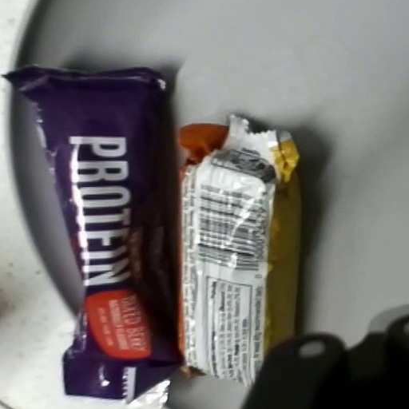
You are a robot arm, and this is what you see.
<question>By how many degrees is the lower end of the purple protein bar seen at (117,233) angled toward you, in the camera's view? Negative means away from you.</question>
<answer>-20</answer>
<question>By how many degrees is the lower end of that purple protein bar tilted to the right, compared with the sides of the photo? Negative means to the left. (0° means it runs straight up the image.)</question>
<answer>6</answer>
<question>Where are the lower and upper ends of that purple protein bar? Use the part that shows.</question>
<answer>(134,400) and (99,66)</answer>
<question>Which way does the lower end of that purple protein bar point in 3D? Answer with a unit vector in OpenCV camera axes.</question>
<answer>x=0.05, y=0.96, z=0.29</answer>
